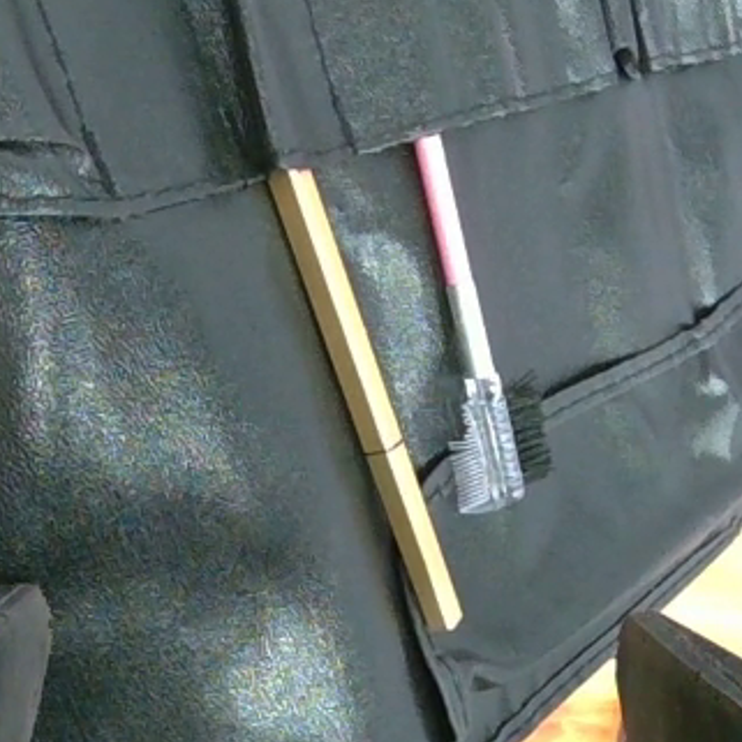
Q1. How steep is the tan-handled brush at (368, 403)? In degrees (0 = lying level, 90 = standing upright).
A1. 3 deg.

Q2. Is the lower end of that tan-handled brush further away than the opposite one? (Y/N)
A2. Y

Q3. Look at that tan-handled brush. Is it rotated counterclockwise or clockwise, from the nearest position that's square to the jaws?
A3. Counterclockwise.

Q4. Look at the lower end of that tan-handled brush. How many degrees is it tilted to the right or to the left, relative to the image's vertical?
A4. To the right by 20 deg.

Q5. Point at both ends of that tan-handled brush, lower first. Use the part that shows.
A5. (449, 629) and (284, 169)

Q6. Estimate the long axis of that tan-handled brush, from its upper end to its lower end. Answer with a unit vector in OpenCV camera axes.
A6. (0.33, 0.93, 0.15)

